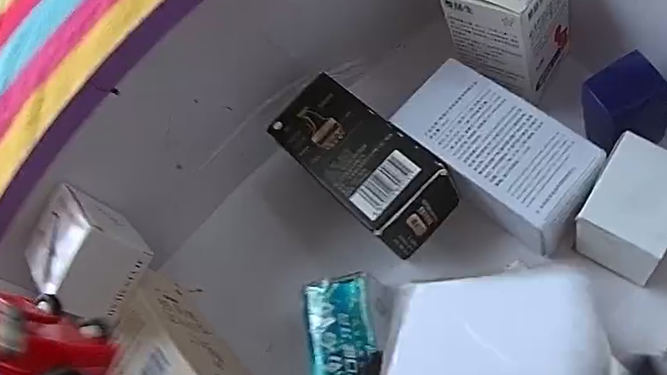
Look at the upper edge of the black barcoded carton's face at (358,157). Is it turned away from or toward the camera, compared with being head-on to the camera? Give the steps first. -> Normal (right, down, forward): (-0.41, -0.39, -0.82)
Result: Away from the camera.
